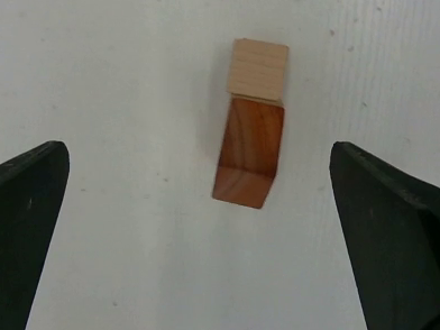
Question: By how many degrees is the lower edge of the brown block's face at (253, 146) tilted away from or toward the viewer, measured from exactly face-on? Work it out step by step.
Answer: Normal (right, down, forward): (-0.08, 0.25, -0.96)
Result: 12° away

